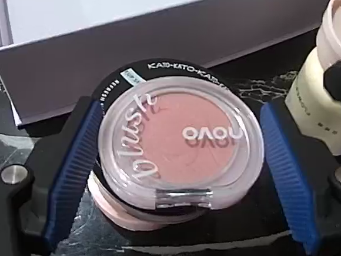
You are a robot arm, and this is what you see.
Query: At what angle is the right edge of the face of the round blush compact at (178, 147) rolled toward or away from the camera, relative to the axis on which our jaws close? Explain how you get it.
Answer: Normal (right, down, forward): x=0.12, y=-0.46, z=-0.88
Line between the fingertips: x=1.00, y=0.01, z=-0.02
Result: Away from the camera by 7°.
